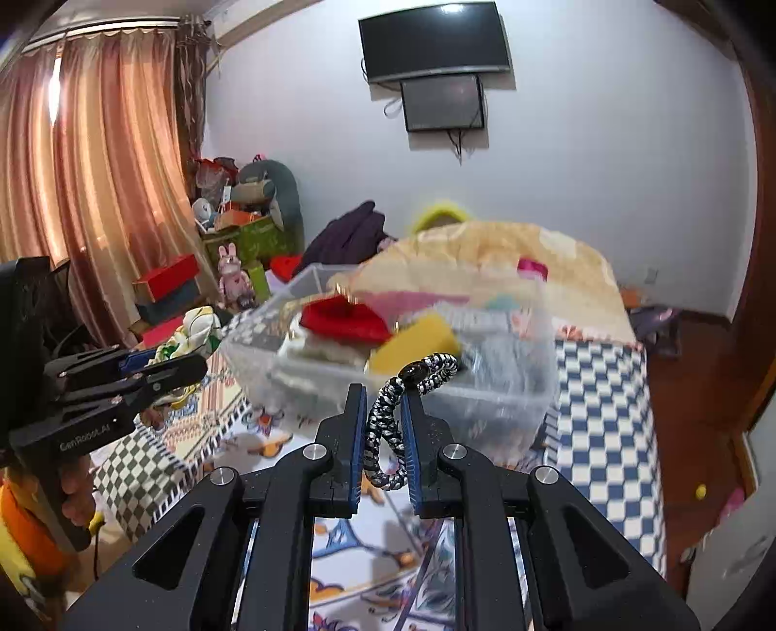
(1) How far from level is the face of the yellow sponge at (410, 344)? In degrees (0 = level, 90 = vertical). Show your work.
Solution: Normal (right, down, forward): x=-0.46, y=-0.39, z=-0.80
Up: x=-0.14, y=-0.84, z=-0.52
Result: 36°
